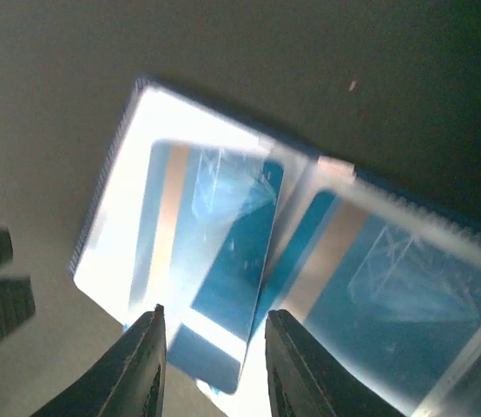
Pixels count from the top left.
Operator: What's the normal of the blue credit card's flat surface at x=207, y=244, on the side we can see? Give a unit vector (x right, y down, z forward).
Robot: [-0.37, -0.03, -0.93]
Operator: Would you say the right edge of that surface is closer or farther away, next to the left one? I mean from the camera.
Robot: Closer.
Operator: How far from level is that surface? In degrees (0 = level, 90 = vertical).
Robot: 4°.
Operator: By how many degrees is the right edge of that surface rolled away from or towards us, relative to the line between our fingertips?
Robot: 26° towards.
